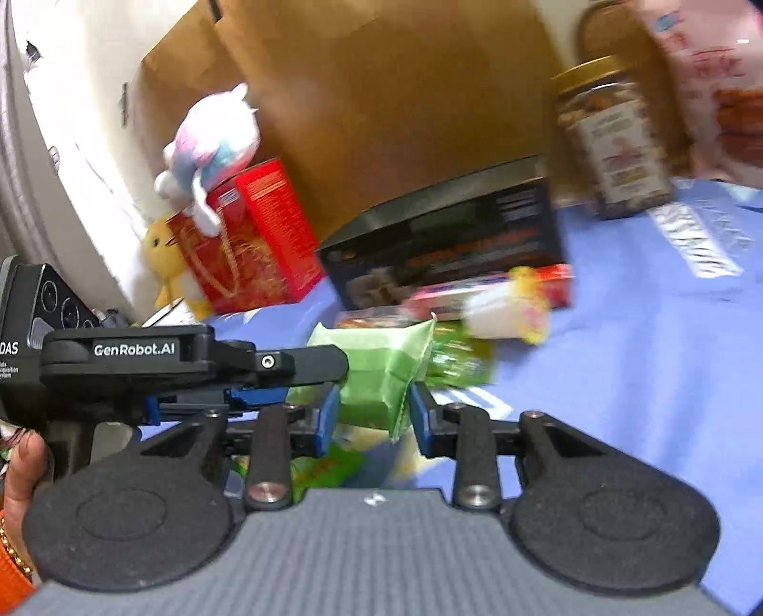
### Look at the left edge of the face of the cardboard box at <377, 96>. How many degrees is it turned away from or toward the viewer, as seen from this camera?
Away from the viewer by 21°

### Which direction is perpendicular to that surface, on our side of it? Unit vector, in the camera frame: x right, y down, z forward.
(-0.35, 0.59, -0.72)

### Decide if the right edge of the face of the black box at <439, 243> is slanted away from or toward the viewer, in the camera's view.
Toward the viewer

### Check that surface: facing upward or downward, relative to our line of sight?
Downward

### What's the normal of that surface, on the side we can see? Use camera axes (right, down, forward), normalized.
(-0.35, 0.52, -0.78)

